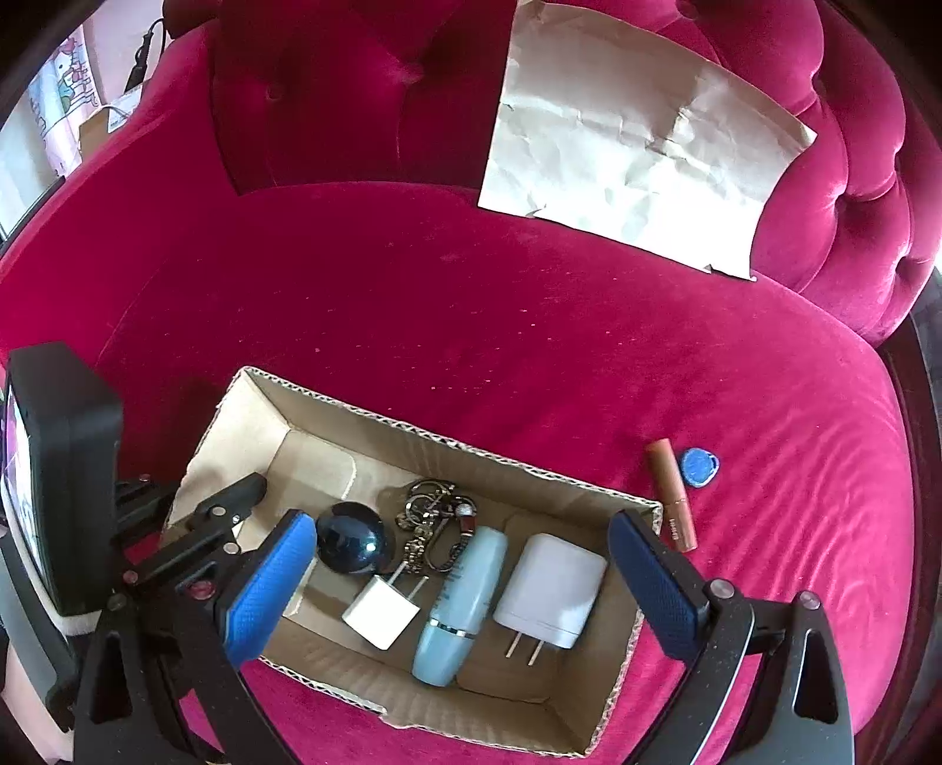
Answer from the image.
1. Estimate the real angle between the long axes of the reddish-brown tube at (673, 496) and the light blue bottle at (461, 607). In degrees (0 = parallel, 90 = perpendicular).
34 deg
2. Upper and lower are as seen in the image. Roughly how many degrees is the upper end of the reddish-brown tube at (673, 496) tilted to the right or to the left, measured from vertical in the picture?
16 deg left
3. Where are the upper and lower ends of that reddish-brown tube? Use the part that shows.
(655, 441) and (687, 551)
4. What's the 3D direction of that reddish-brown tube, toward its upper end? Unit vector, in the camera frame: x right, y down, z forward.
[-0.20, -0.87, 0.45]
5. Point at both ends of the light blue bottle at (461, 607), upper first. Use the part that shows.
(493, 529) and (427, 683)
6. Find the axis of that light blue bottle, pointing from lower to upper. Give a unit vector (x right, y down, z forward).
[0.36, -0.78, 0.51]
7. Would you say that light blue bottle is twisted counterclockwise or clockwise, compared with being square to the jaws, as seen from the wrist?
CW
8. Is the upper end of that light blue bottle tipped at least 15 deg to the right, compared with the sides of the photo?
yes
